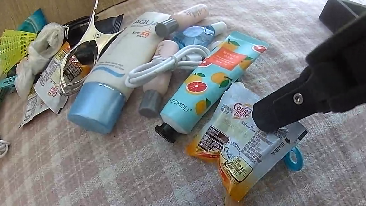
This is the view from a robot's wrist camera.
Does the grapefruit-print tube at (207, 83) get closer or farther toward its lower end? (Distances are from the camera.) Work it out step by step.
Ends: lower (163, 138); upper (256, 32)
Axis, upper to lower (right, down, forward): (-0.59, 0.72, -0.36)
Result: closer
